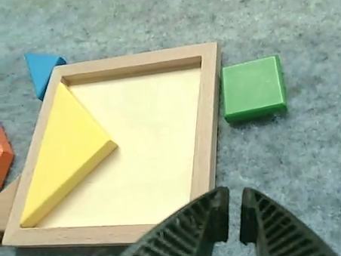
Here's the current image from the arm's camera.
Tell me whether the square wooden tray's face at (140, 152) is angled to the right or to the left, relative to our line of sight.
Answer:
left
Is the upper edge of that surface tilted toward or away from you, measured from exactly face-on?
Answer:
away
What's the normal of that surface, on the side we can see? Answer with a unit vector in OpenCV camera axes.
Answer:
(-0.42, -0.43, -0.80)
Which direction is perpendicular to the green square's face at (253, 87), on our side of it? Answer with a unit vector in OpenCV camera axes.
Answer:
(-0.44, -0.42, -0.79)
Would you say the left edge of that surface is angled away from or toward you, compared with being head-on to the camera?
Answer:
away
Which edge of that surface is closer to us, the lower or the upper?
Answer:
lower
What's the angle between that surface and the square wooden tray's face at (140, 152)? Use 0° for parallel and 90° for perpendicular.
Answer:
2°
